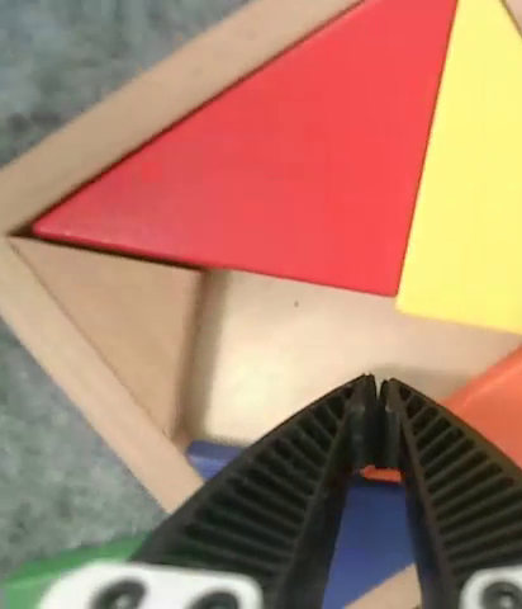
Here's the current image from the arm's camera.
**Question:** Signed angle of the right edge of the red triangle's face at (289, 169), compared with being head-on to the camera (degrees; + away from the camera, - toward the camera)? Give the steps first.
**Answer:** Normal (right, down, forward): x=-0.16, y=0.16, z=-0.97
Result: -6

